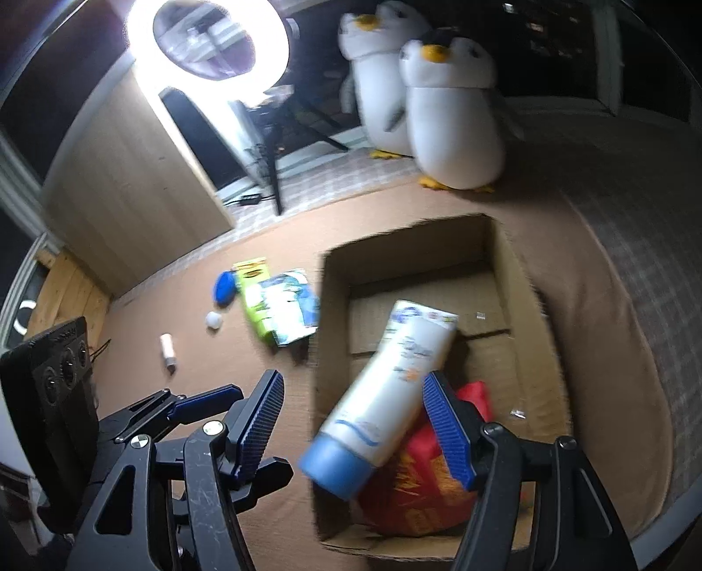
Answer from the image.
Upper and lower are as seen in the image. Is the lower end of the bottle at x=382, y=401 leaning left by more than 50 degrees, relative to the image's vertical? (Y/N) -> N
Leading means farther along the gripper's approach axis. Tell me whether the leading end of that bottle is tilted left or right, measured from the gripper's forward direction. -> Right.
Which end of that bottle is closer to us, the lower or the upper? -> Lower.
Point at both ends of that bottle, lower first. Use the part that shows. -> x=322, y=487 and x=435, y=310
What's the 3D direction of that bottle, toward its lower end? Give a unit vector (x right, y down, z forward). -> (-0.55, 0.65, -0.52)
